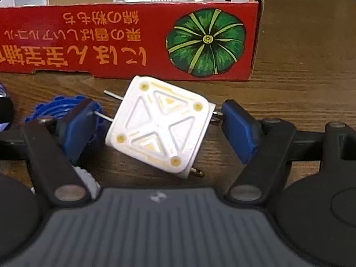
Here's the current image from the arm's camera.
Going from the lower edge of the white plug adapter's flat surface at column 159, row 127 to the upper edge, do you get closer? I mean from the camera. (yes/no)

no

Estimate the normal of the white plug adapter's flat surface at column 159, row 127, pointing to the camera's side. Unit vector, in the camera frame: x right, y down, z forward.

x=-0.01, y=-0.25, z=-0.97

